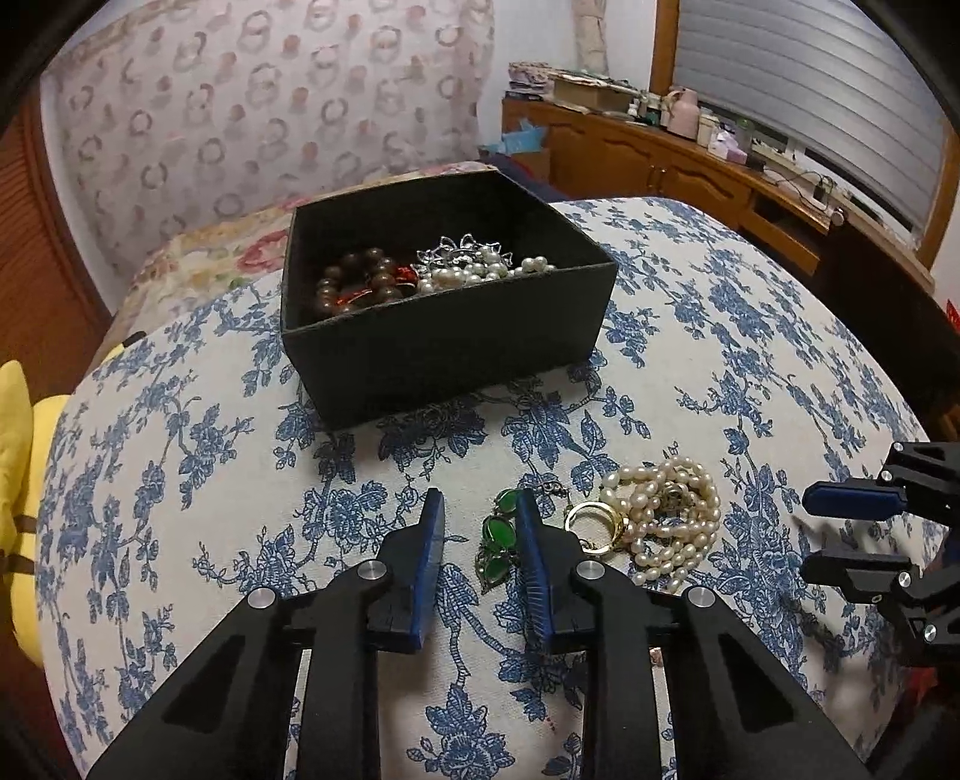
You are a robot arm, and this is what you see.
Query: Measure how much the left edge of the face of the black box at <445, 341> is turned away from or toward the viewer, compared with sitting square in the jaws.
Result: toward by 20 deg
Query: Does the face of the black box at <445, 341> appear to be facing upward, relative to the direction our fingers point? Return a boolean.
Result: false
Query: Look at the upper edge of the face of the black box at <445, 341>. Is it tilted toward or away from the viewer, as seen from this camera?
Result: toward
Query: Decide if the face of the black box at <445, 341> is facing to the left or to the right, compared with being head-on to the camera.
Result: right
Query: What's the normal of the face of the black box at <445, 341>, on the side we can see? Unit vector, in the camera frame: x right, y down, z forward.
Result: [0.35, 0.74, -0.58]
